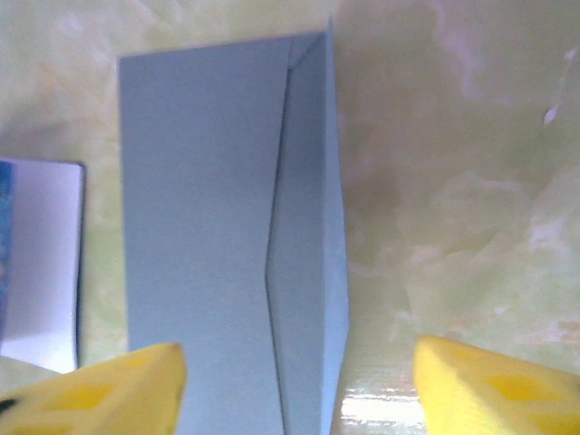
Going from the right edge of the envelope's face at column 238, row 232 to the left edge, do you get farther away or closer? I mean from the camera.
Farther away
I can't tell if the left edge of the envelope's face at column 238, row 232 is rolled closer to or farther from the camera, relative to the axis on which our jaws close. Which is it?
Farther
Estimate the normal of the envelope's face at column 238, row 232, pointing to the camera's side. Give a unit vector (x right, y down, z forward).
x=-0.28, y=0.06, z=-0.96
